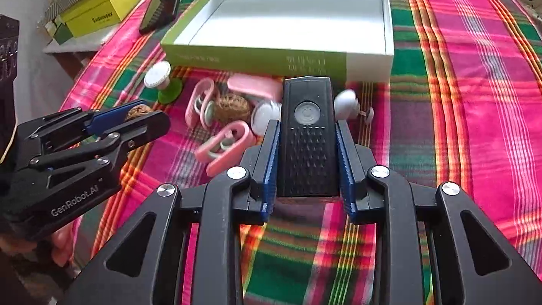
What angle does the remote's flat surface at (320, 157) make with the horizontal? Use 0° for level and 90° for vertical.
4°.
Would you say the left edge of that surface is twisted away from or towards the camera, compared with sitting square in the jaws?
Away.
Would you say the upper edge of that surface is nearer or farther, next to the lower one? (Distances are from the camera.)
Farther.
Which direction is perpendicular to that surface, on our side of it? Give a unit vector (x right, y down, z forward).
[-0.27, -0.32, -0.91]
